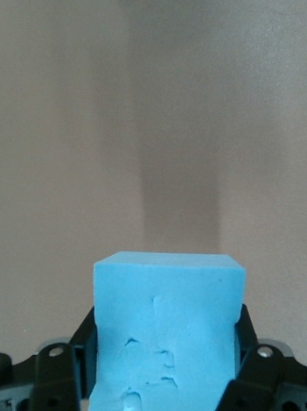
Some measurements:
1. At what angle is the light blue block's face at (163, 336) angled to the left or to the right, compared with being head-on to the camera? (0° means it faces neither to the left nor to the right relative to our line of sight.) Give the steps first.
Normal (right, down, forward): x=-0.10, y=0.06, z=-0.99
Result: 4 degrees left
